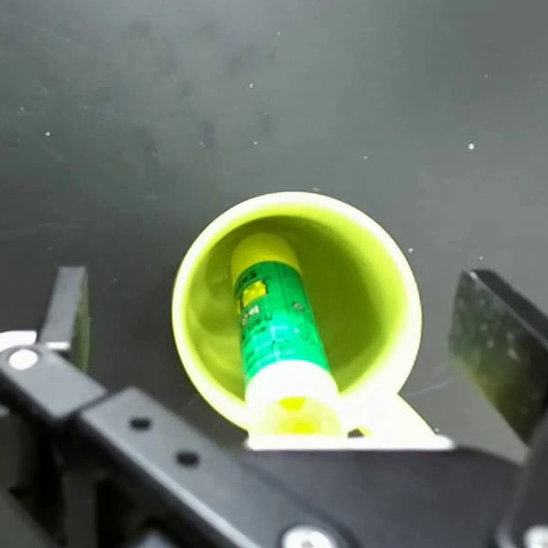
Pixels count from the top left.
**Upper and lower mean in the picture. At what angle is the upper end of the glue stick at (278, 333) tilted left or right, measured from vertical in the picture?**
9 degrees left.

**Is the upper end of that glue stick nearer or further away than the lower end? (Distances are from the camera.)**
Further away.

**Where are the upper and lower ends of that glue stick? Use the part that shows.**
(261, 233) and (295, 439)

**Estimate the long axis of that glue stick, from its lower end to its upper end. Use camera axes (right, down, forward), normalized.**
[-0.09, -0.54, 0.84]

